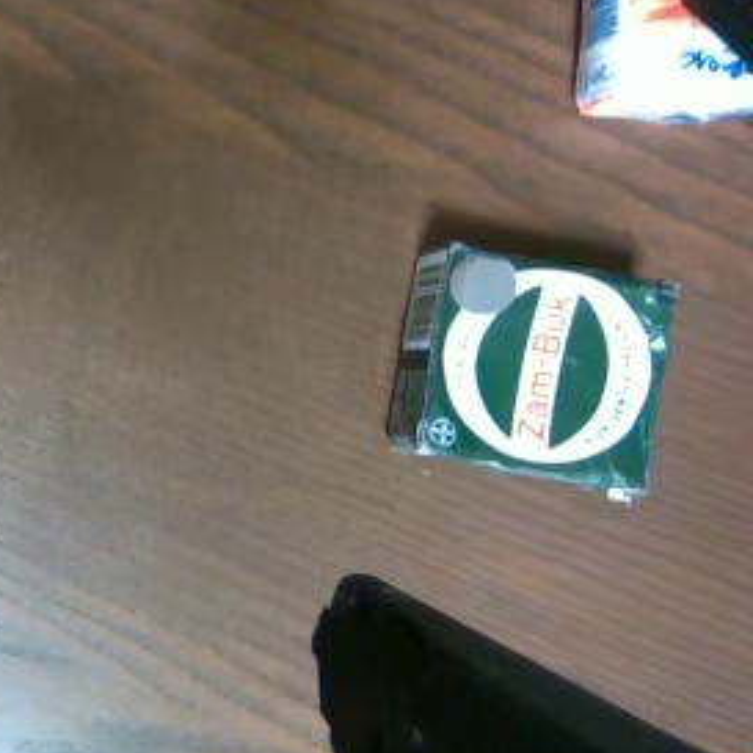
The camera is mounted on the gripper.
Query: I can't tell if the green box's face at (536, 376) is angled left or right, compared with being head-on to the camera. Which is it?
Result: right
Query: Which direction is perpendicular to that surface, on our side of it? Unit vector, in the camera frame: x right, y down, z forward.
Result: (0.35, 0.02, -0.94)
